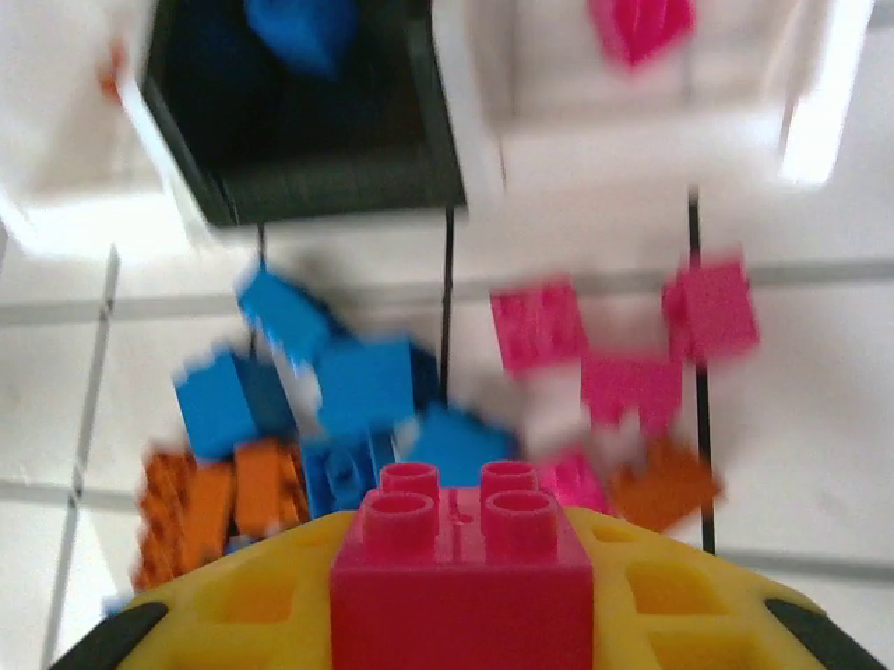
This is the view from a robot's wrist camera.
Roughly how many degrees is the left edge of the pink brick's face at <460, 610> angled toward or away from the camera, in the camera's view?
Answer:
toward by 2°
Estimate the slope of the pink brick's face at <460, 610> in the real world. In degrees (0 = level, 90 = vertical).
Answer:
25°
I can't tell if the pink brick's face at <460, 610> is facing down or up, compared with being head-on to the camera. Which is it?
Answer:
down
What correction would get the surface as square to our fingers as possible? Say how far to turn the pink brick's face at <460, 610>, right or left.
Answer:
turn it left by 1°
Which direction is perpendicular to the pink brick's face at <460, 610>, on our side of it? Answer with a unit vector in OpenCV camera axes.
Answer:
[0.00, 0.08, -1.00]
